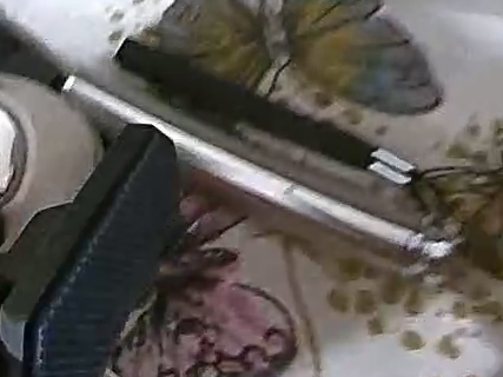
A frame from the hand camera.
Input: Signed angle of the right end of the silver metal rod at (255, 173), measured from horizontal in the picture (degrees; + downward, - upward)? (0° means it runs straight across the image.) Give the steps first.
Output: Ends: right (449, 263); left (68, 69)
Result: 27
